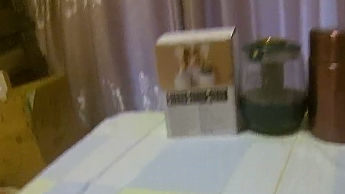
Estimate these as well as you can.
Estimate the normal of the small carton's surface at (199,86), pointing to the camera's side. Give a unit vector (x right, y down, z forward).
(-0.23, 0.29, -0.93)
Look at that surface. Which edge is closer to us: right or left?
right
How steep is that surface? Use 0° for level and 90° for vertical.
89°
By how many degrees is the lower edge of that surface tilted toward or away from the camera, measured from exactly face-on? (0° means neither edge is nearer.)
away by 15°
